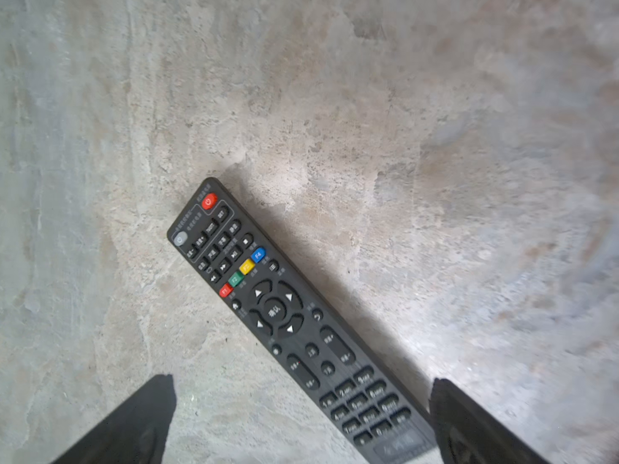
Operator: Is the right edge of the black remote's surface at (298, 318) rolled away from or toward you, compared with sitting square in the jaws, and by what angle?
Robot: 15° toward me
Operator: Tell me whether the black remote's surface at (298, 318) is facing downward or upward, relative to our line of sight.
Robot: downward
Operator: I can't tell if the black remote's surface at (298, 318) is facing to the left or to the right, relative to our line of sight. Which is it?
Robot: to the left
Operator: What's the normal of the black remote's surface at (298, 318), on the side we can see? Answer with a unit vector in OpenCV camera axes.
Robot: (-0.22, 0.17, -0.96)
